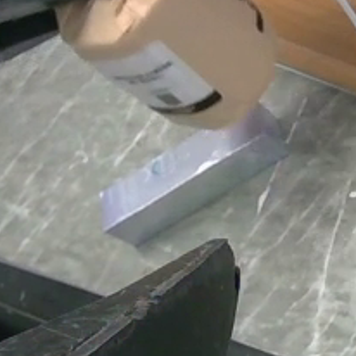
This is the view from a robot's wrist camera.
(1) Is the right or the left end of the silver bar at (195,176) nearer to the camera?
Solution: The right end.
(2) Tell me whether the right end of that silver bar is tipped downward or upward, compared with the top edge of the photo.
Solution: Upward.
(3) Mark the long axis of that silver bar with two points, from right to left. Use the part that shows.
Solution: (282,131) and (100,224)
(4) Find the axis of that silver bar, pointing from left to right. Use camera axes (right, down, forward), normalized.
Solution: (0.79, -0.43, -0.44)
